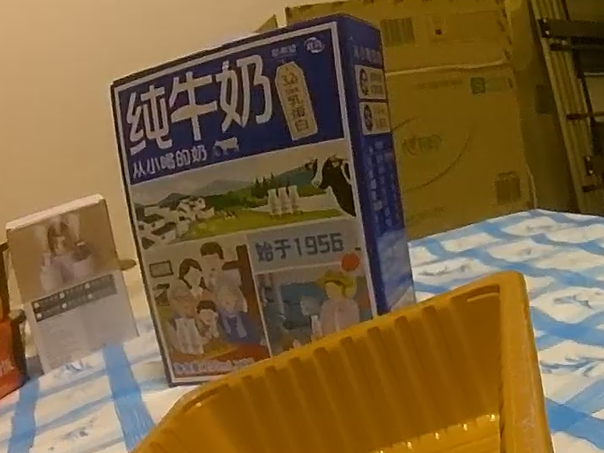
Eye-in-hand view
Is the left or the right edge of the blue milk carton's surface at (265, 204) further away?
the left edge
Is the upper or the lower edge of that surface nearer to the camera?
the upper edge
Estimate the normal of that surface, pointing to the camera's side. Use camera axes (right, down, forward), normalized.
[-0.40, 0.17, -0.90]
